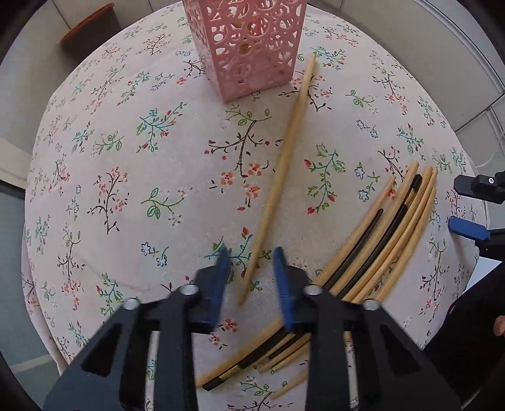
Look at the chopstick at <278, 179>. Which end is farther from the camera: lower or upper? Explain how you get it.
Ends: upper <313, 53>; lower <238, 304>
Axis, lower to upper (right, down, forward): (0.31, -0.93, 0.18)
Result: Upper.

